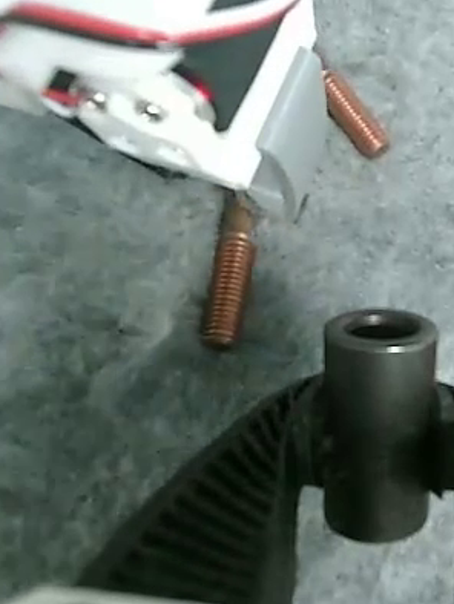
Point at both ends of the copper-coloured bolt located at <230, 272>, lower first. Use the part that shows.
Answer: <218, 348> and <242, 196>
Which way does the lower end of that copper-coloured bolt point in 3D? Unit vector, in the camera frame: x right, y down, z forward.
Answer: [-0.14, 0.92, -0.36]
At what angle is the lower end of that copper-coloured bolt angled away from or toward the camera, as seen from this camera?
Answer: toward the camera by 24 degrees
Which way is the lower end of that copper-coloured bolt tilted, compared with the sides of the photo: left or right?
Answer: left
